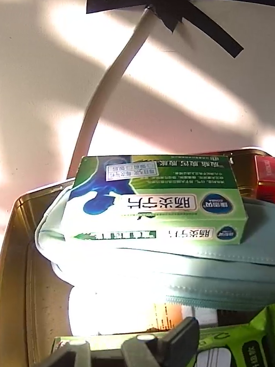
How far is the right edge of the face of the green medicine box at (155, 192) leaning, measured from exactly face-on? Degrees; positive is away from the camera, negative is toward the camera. -1
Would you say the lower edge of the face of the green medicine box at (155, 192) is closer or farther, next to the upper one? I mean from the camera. Closer
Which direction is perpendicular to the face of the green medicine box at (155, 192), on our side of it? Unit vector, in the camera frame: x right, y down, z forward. x=-0.05, y=-0.80, z=-0.60
